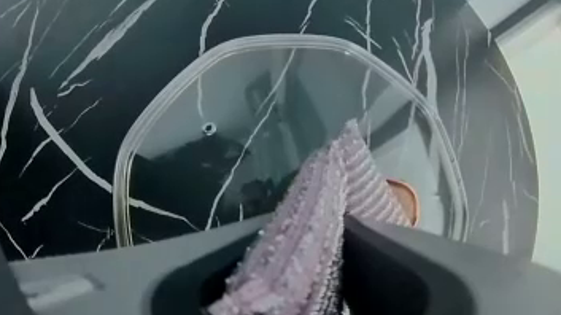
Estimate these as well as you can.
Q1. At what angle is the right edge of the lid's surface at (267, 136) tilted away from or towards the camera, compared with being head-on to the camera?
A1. Away by 8°.

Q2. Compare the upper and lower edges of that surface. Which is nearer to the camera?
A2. Lower.

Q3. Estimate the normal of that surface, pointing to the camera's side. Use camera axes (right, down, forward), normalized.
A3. (0.18, -0.15, -0.97)

